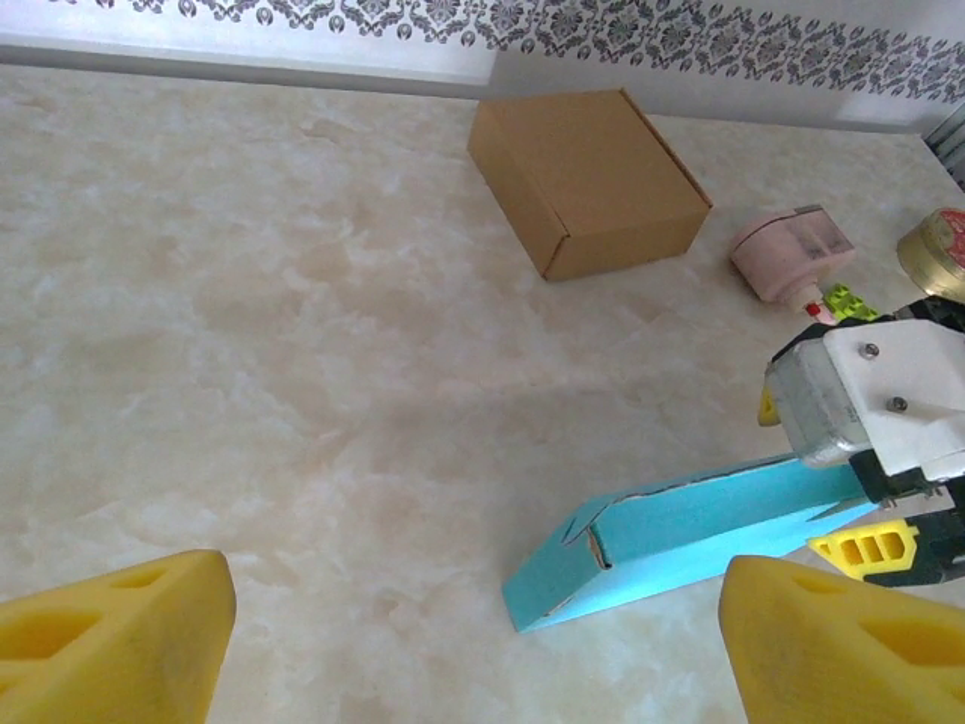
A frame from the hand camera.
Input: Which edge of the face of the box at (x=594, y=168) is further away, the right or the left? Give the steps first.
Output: Normal (right, down, forward): (0.24, -0.49, -0.84)
Result: the right edge
